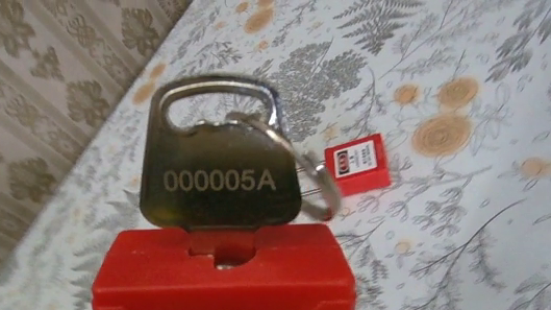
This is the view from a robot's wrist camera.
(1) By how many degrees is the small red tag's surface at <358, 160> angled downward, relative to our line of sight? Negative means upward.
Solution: -37
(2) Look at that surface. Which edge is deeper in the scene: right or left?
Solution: the left edge
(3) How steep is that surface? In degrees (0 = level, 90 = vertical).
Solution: 1 deg
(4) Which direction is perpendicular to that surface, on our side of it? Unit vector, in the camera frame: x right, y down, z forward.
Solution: (-0.41, -0.59, -0.70)
